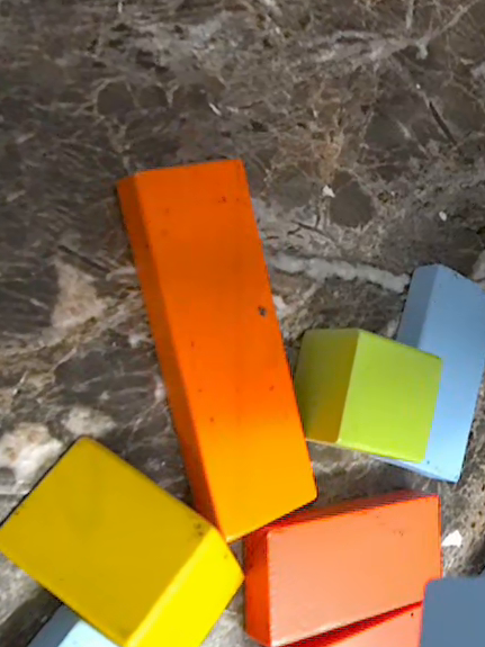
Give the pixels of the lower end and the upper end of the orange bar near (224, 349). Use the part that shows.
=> (268, 528) and (179, 166)
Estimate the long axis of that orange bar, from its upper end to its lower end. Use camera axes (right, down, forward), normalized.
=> (0.24, 0.97, 0.06)
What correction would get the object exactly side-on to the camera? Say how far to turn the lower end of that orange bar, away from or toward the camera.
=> turn it toward the camera by 5°
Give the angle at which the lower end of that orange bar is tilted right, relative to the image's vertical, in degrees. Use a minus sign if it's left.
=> 14
